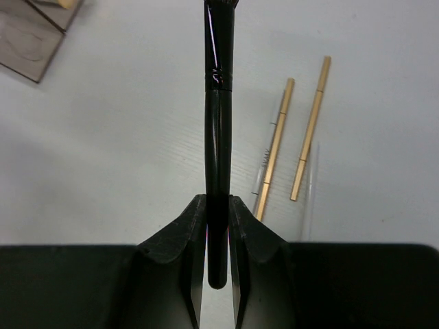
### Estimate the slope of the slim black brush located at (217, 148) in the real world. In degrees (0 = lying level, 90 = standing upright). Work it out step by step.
Ends: upper (218, 0); lower (217, 288)
Axis, lower to upper (right, down, forward): (0.00, -1.00, -0.05)
Up: (-0.20, -0.19, -0.96)
Result: 13°

